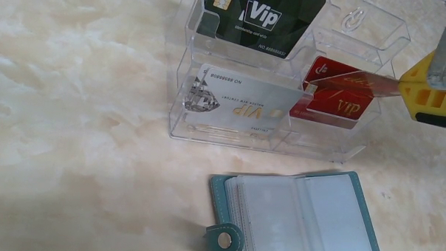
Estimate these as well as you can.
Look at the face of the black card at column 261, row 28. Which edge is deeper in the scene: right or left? The right edge.
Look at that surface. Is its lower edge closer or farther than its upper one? Farther.
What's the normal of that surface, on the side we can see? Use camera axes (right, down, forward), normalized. [0.22, 0.72, -0.65]
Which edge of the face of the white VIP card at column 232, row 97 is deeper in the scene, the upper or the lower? The lower edge.
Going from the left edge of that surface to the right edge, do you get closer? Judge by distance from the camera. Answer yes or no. No.
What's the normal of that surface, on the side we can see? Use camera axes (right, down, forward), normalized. [0.32, 0.57, -0.76]
